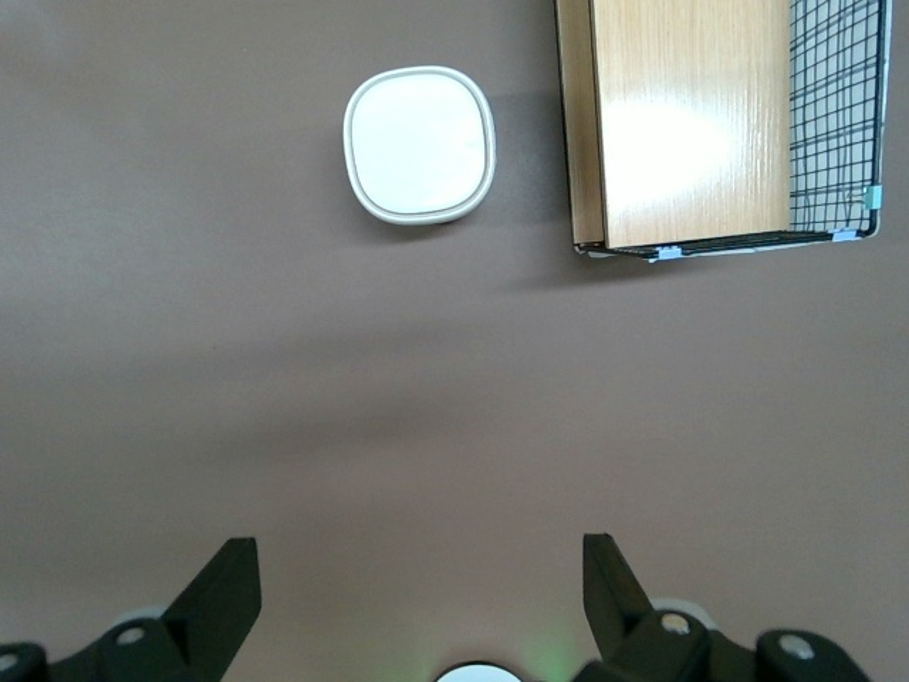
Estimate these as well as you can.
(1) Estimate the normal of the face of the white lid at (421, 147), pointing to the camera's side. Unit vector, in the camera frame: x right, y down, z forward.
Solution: x=-0.04, y=0.18, z=-0.98
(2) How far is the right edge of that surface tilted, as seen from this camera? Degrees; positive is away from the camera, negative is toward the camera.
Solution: -6
